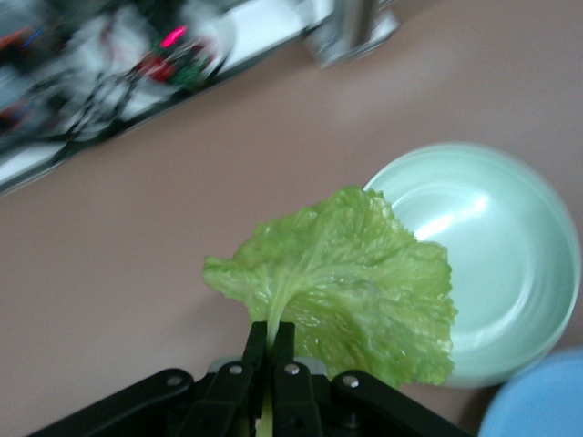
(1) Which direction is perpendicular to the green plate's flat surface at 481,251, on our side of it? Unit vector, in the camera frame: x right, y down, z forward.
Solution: (-0.10, -0.18, -0.98)
